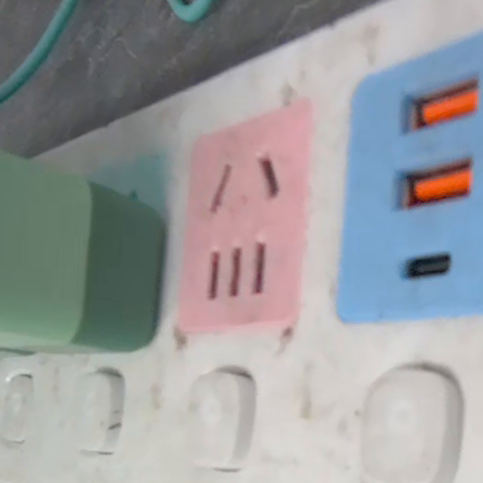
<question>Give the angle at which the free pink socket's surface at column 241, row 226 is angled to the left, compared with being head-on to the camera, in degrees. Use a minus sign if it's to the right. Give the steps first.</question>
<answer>Normal (right, down, forward): (-0.81, -0.25, -0.54)
Result: 57</answer>
